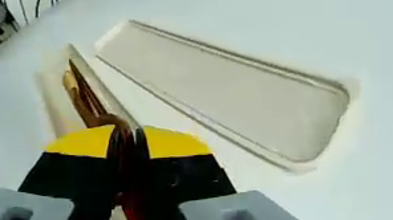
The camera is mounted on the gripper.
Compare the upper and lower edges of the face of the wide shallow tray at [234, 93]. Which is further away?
The upper edge.
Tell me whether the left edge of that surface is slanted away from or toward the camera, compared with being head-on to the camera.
Away from the camera.
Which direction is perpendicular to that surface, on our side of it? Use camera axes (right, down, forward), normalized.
x=-0.33, y=-0.58, z=-0.74
